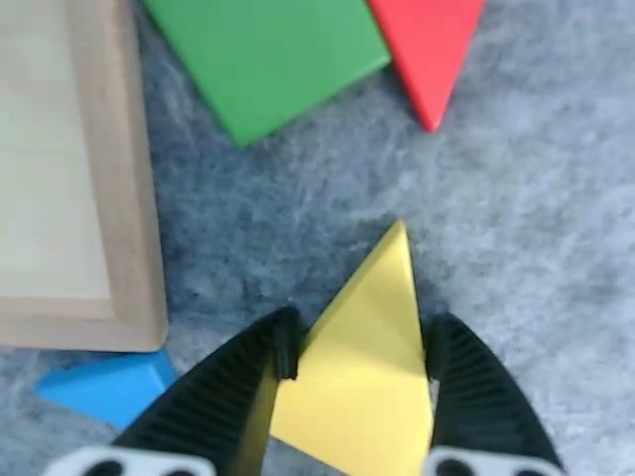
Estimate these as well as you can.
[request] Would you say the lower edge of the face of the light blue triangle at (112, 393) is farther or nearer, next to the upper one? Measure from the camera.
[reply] Farther
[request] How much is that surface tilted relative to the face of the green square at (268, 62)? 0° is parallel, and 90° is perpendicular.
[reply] 3 degrees
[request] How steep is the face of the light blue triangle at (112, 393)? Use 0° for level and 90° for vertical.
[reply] 3 degrees
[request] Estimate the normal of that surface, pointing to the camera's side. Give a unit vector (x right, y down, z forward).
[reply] (0.01, 0.39, -0.92)
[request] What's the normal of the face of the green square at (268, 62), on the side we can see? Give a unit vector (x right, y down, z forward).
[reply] (-0.02, 0.42, -0.91)
